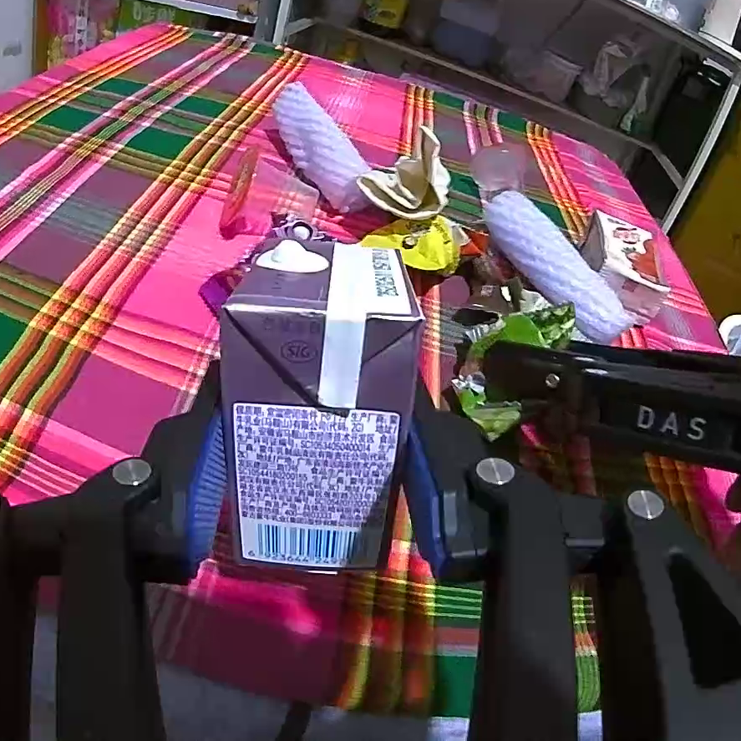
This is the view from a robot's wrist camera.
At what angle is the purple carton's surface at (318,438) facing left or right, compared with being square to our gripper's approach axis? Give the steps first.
Normal (right, down, forward): (0.04, 0.39, -0.92)
Fingers: (-0.11, -0.50, 0.86)
Result: Left by 4°.

